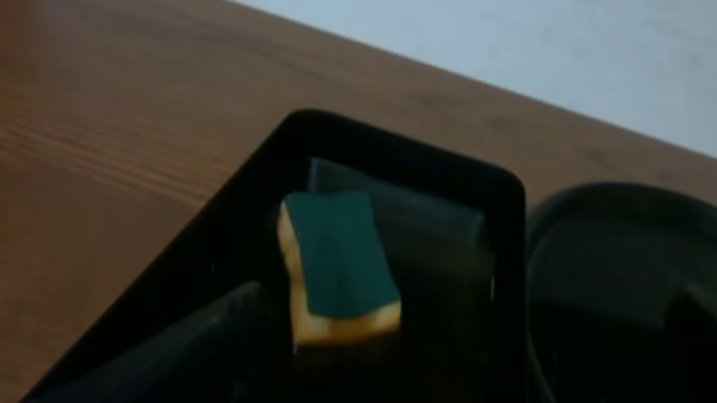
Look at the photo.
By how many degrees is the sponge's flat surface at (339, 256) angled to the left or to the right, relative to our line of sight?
11 degrees right

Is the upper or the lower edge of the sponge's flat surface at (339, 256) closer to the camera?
Lower

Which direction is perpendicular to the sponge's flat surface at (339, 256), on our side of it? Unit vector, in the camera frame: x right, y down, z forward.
x=0.17, y=-0.72, z=-0.67

